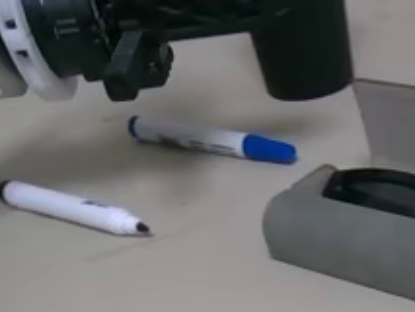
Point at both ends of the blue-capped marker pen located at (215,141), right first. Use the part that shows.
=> (295,155) and (129,126)
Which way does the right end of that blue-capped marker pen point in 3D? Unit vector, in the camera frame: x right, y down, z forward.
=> x=0.70, y=0.09, z=-0.71
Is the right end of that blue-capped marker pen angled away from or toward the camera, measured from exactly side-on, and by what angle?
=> Toward by 45°
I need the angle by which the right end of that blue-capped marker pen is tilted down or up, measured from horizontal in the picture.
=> Down by 10°
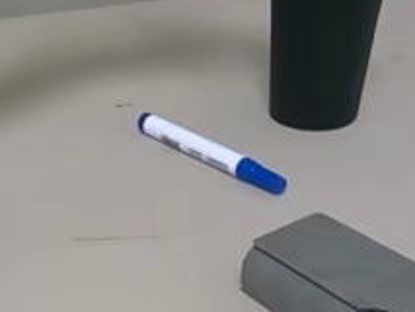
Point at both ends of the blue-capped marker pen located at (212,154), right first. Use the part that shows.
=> (285,189) and (139,119)
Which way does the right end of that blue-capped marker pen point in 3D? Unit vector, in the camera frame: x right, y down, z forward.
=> x=0.68, y=0.33, z=-0.65
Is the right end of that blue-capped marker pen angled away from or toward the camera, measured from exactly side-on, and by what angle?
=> Toward by 41°
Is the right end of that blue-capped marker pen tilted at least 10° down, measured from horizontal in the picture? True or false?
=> True
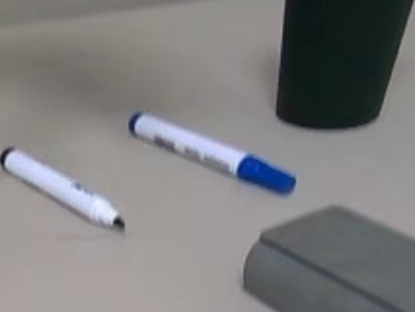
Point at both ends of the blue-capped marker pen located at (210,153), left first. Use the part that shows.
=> (130,120) and (294,187)
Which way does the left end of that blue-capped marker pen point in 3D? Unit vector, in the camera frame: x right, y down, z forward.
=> x=-0.69, y=-0.31, z=0.66
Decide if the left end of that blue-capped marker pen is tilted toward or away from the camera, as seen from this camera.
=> Away
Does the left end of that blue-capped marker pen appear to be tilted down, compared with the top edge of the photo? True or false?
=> False
